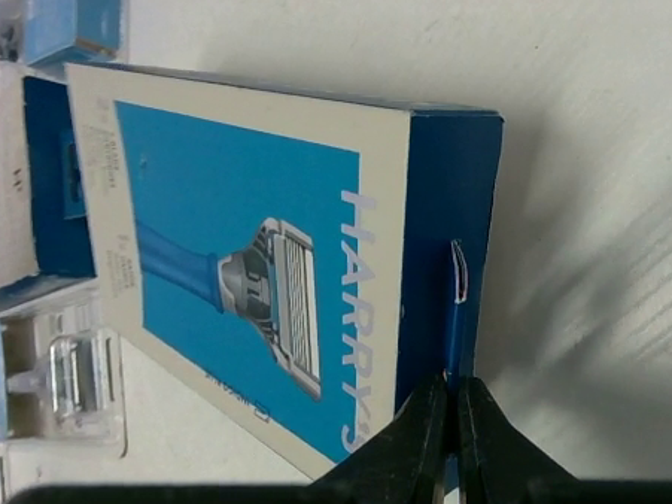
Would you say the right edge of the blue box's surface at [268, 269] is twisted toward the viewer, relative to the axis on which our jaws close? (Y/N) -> Y
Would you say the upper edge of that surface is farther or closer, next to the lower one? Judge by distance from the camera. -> closer
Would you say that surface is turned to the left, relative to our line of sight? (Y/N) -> Y
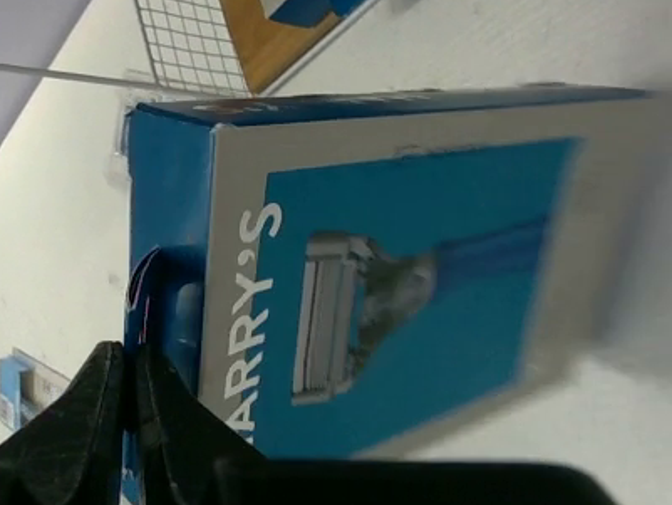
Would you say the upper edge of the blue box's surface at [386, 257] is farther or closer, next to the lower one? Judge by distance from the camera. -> closer
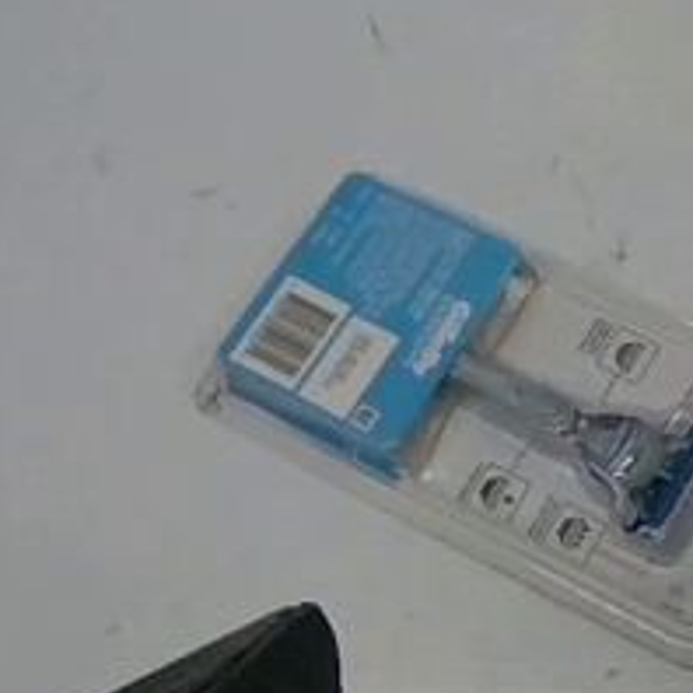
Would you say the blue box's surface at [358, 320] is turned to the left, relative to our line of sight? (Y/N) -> Y
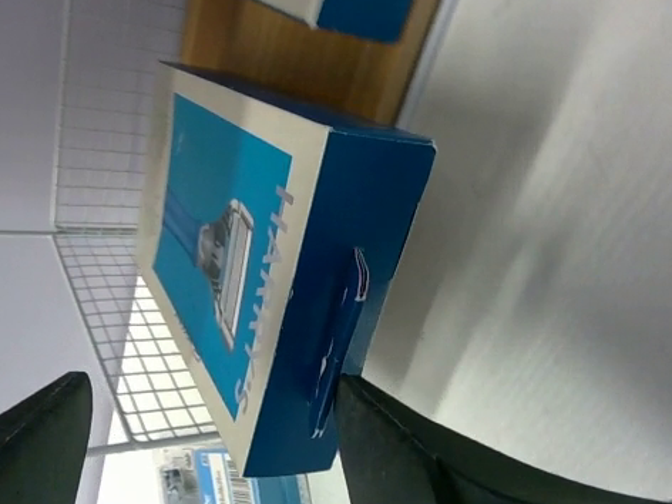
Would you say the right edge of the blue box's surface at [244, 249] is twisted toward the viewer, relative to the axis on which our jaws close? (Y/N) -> Y
